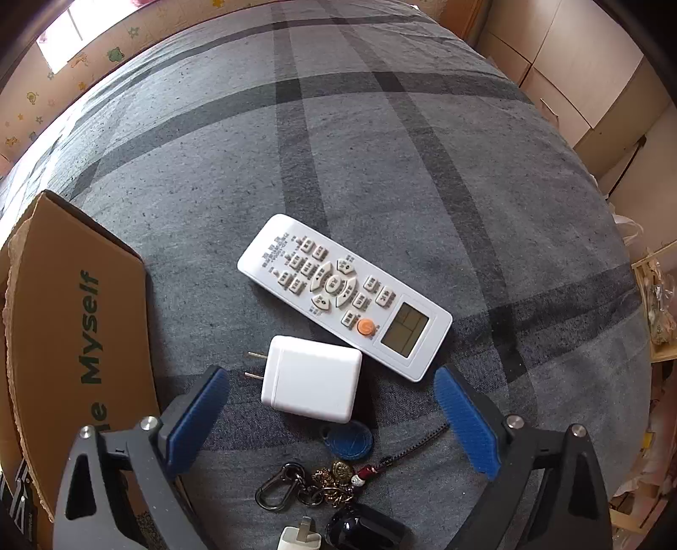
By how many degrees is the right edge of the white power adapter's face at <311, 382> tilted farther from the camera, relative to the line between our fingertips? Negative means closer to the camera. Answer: -4
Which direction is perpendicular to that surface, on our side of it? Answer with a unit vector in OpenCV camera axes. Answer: x=-0.05, y=-0.28, z=-0.96
